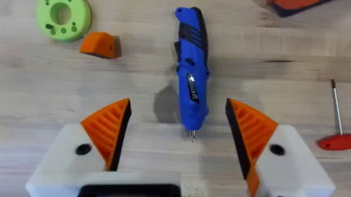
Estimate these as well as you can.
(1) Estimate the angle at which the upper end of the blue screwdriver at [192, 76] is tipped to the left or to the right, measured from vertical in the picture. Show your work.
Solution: Ends: upper [190, 6]; lower [193, 142]
Result: to the left by 1°
